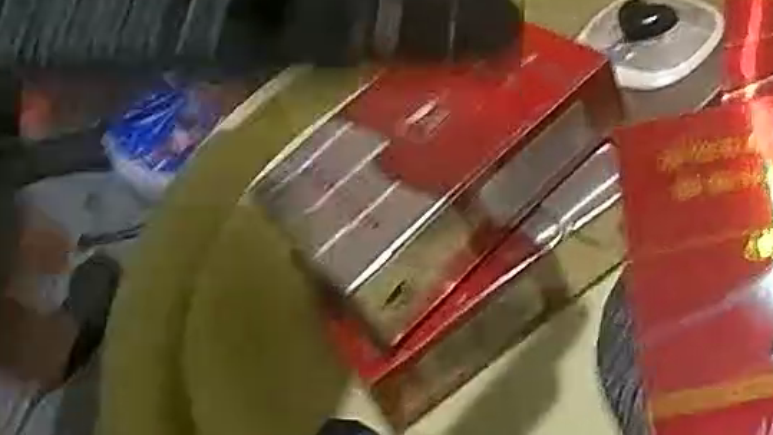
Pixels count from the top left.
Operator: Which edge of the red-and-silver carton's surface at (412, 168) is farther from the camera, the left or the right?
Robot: The left edge
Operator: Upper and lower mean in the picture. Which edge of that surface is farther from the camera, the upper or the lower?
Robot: The upper edge
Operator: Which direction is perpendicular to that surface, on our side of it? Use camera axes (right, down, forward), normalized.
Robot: x=-0.37, y=-0.56, z=-0.74
